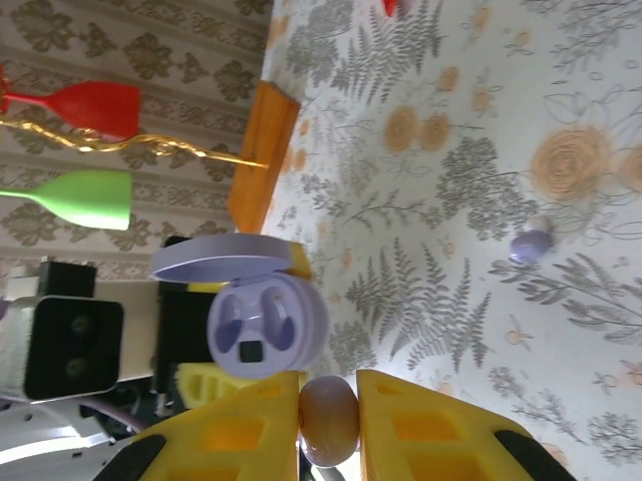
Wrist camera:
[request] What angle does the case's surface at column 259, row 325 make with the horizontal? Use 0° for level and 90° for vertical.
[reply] 21 deg
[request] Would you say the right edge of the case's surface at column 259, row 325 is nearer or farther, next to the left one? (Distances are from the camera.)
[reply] nearer
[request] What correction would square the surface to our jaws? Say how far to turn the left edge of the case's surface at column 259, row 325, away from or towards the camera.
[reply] turn it towards the camera by 36 deg
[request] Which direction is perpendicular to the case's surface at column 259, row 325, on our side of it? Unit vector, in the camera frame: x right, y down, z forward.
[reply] (-0.60, -0.15, -0.78)
